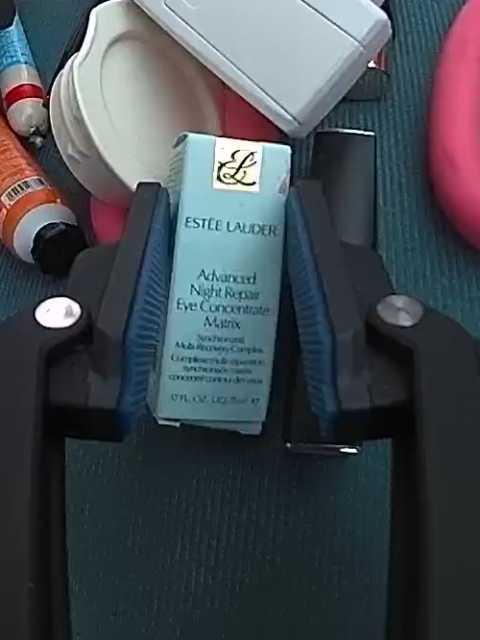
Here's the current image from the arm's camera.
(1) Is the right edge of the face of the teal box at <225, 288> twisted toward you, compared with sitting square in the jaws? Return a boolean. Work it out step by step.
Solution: Normal (right, down, forward): (0.18, 0.23, -0.96)
Line between the fingertips: (1.00, 0.00, 0.03)
Result: false
